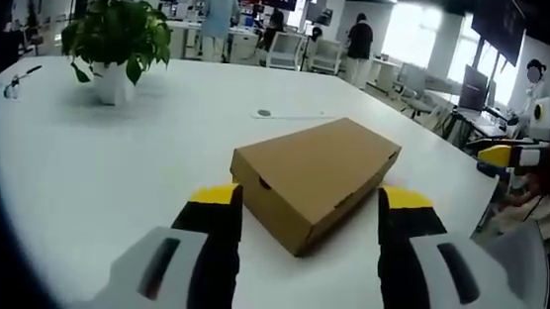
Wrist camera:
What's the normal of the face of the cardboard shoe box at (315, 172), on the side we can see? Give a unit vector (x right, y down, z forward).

[0.16, -0.79, -0.59]

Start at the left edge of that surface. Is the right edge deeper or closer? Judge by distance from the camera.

deeper

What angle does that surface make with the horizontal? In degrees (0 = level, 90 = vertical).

0°

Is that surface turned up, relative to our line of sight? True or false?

true

